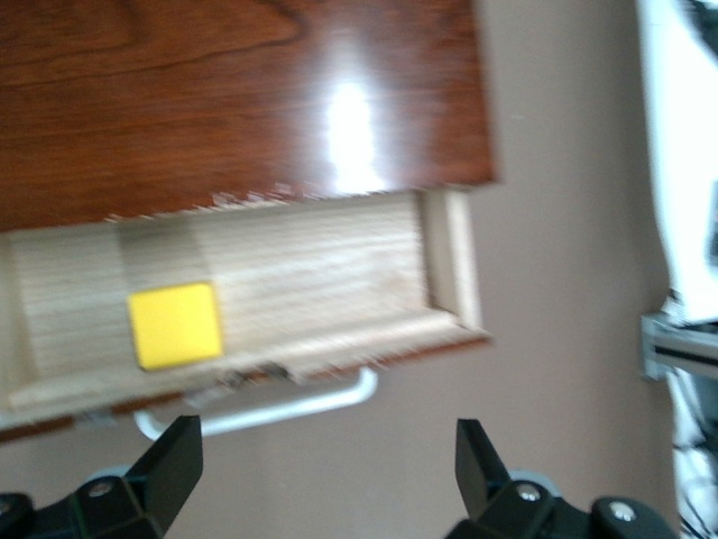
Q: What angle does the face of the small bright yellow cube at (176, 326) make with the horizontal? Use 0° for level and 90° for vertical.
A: 6°
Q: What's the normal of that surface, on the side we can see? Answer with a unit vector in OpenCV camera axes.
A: (0.22, -0.09, -0.97)
